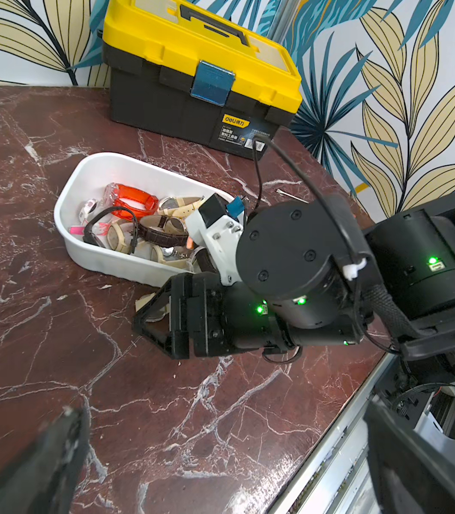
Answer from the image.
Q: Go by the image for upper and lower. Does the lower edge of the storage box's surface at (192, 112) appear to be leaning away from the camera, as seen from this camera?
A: Yep.
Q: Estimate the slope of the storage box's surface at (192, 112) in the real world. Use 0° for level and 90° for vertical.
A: 82 degrees.
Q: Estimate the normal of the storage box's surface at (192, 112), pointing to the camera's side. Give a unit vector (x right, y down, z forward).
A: x=0.08, y=0.89, z=-0.45
